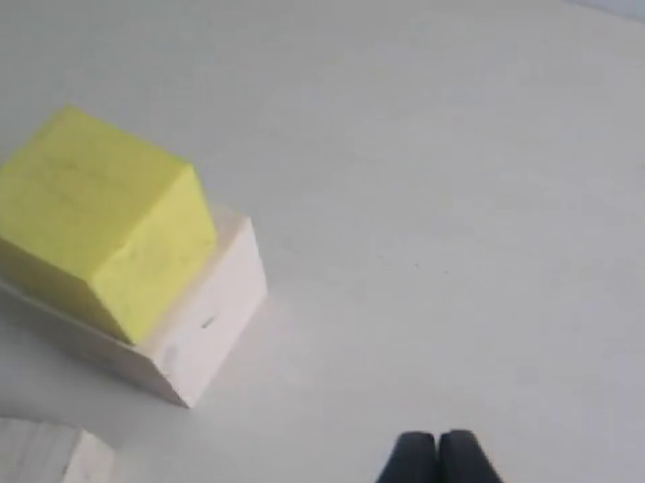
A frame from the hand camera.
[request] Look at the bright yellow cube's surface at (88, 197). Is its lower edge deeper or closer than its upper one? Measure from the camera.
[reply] Closer.
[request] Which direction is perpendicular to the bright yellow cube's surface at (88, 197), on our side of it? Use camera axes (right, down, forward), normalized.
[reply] [-0.04, -0.54, -0.84]
